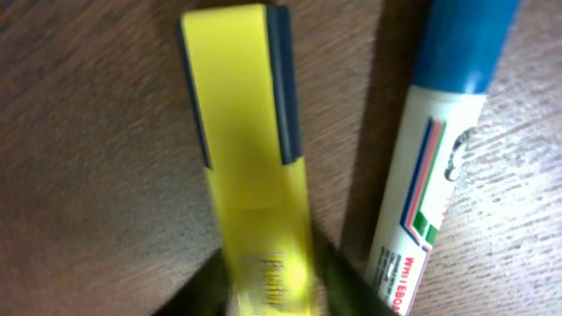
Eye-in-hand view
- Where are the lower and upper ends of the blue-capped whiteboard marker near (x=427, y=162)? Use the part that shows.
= (x=383, y=306) and (x=476, y=0)
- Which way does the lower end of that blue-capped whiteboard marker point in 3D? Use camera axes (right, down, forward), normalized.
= (-0.06, 0.91, 0.42)
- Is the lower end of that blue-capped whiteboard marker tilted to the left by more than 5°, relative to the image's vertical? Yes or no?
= yes
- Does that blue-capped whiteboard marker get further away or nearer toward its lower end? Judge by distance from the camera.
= further away
